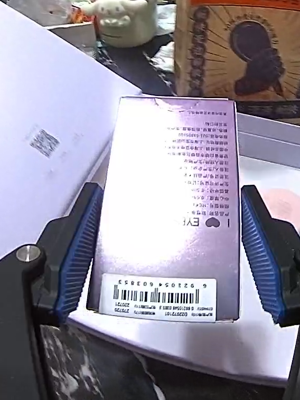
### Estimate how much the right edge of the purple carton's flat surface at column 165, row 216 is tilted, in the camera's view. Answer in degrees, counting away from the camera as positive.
0

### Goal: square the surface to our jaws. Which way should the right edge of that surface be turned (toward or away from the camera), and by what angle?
0 degrees

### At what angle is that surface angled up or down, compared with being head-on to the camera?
16 degrees up

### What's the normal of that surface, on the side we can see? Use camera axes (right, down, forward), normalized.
[-0.04, -0.33, -0.94]

